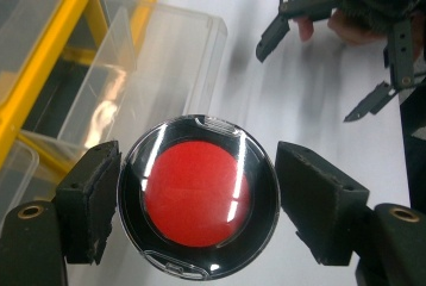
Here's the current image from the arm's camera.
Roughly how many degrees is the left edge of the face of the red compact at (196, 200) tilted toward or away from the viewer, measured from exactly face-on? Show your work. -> Normal (right, down, forward): x=0.14, y=-0.29, z=-0.95
Result: toward by 5°
